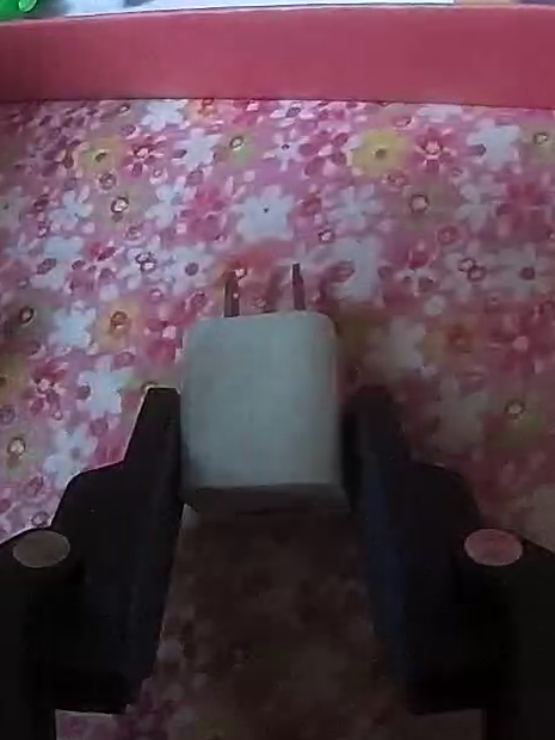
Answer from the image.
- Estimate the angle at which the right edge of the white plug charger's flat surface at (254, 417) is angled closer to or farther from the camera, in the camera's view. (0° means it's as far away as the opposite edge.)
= closer by 9 deg
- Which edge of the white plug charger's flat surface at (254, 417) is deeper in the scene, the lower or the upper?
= upper
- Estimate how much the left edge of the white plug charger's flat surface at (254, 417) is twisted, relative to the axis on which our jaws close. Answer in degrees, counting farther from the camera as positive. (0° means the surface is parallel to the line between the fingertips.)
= 8
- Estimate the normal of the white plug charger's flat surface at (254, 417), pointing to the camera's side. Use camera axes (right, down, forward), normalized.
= [-0.13, -0.38, -0.92]
